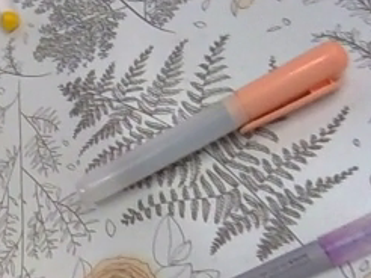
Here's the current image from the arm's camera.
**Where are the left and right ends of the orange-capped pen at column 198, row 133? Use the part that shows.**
column 76, row 195 and column 348, row 56

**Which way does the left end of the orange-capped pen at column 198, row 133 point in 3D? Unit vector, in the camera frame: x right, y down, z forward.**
[-0.88, 0.46, 0.07]

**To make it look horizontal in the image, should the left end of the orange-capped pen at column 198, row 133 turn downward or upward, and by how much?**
turn it up by 27°

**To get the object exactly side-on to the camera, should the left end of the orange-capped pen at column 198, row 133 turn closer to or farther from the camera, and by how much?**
turn it closer to the camera by 3°

